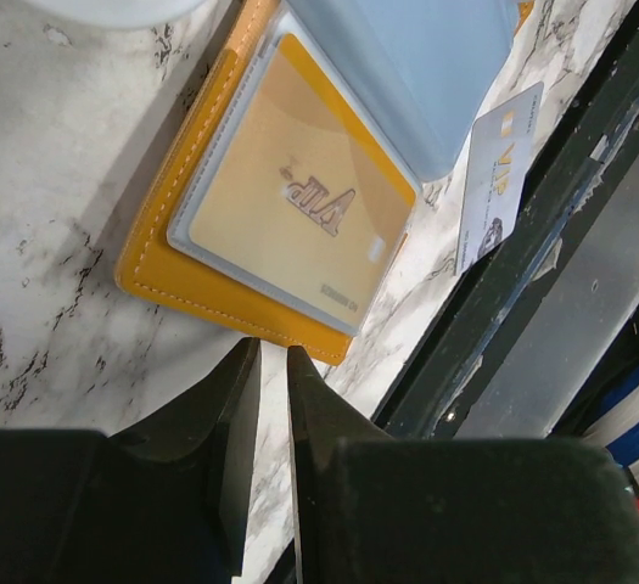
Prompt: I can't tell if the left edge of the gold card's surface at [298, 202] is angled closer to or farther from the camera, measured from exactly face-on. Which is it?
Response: closer to the camera

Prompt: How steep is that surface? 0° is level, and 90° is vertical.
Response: 8°

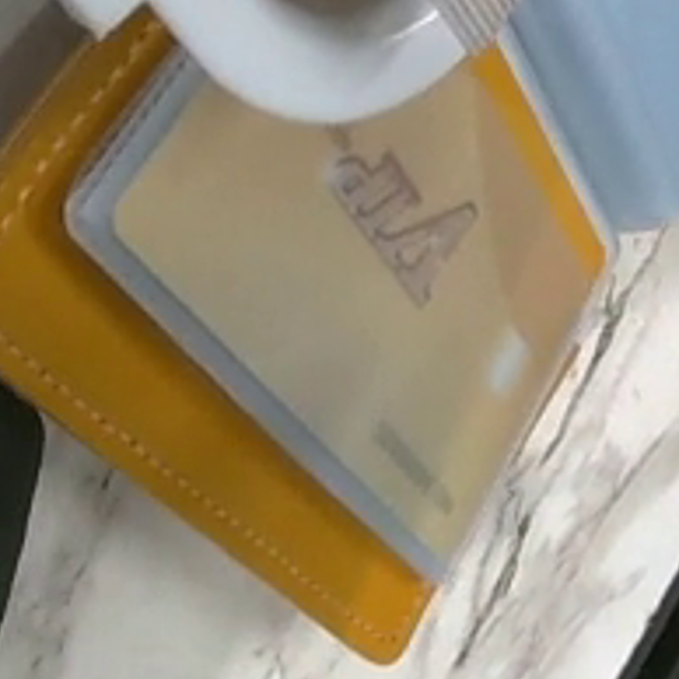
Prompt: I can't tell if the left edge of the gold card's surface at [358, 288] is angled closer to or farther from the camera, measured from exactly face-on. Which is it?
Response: closer to the camera

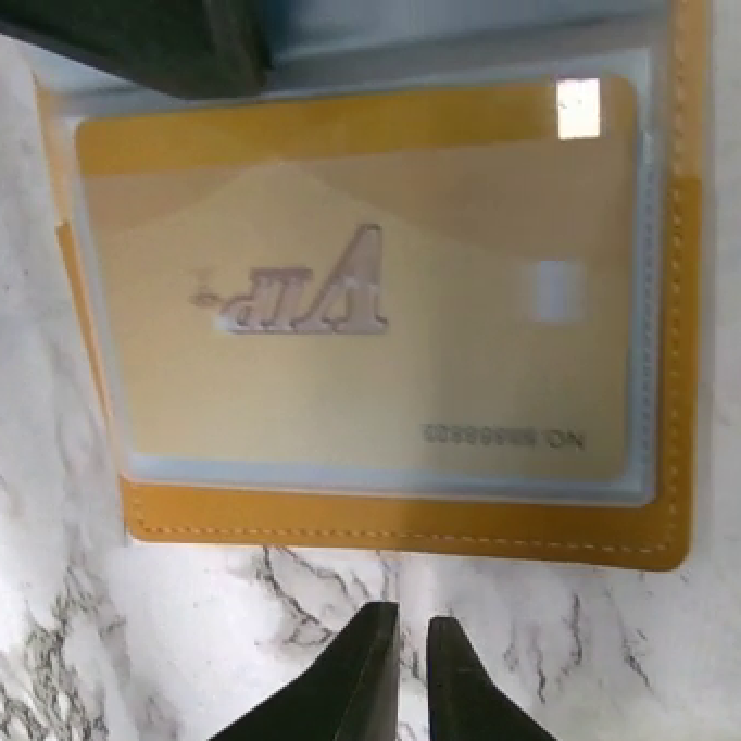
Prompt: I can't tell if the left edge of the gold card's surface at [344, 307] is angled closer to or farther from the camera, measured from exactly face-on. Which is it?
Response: farther from the camera

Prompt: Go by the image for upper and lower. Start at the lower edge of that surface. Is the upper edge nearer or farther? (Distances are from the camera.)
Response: nearer

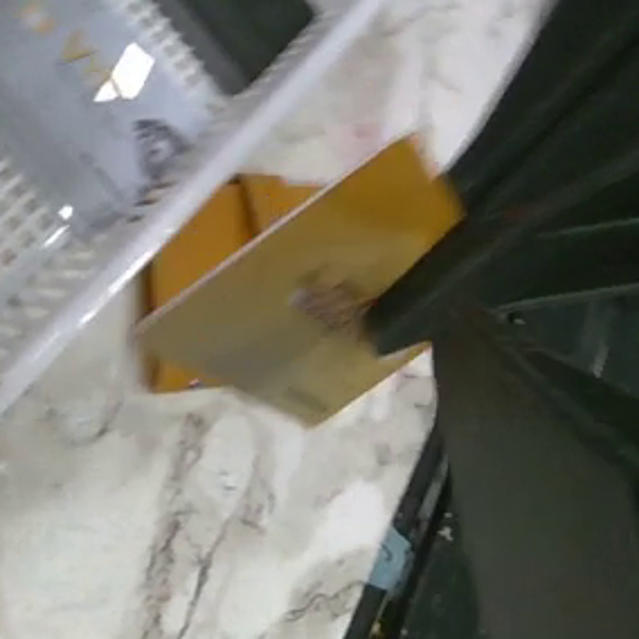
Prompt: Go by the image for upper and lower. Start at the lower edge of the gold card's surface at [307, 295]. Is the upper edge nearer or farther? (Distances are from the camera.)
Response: nearer

